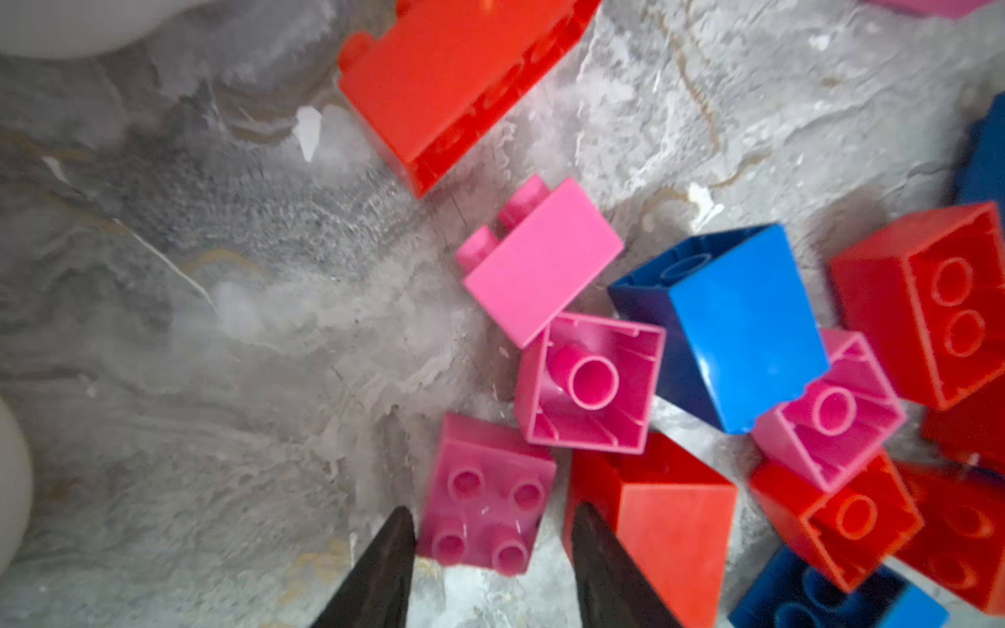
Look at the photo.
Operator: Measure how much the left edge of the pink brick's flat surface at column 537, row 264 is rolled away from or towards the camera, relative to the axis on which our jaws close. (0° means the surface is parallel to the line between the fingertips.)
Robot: Towards by 5°
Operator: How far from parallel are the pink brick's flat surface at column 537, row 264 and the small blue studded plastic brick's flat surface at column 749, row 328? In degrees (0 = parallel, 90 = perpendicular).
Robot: 1°
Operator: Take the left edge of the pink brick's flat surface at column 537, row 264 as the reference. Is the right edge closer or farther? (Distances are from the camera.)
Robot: Farther
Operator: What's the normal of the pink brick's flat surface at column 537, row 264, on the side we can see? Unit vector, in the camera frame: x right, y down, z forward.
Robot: (0.14, 0.09, -0.99)
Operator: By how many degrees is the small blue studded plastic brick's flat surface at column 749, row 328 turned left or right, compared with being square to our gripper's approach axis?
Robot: Right by 6°
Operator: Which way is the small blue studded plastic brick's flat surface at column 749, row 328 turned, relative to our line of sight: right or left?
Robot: Right
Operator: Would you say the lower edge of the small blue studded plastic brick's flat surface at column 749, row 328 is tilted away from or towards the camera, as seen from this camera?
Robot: Away
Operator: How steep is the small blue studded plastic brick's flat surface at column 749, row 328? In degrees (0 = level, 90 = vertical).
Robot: 1°
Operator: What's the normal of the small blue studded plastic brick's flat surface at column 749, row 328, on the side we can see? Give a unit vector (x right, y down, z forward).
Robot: (0.14, 0.10, -0.98)
